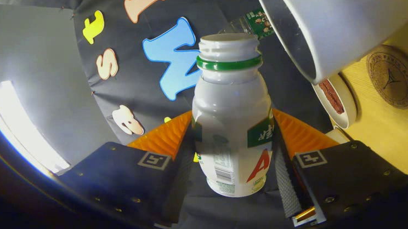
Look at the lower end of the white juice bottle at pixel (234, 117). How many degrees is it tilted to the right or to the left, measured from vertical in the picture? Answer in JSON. {"direction": "right", "degrees": 5}
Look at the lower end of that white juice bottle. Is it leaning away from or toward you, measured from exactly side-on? away
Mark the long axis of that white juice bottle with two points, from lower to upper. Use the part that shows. (241, 196) and (228, 33)
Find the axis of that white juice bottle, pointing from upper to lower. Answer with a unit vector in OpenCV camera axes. x=0.09, y=0.90, z=0.42
